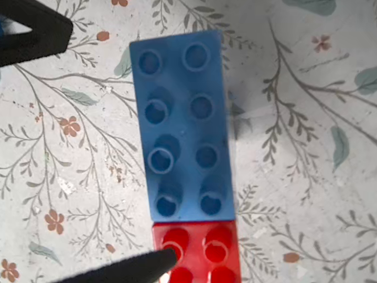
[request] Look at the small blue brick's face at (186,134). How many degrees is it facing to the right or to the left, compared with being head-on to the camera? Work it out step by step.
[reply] Normal (right, down, forward): (-0.09, 0.23, -0.97)
Result: 5 degrees to the left
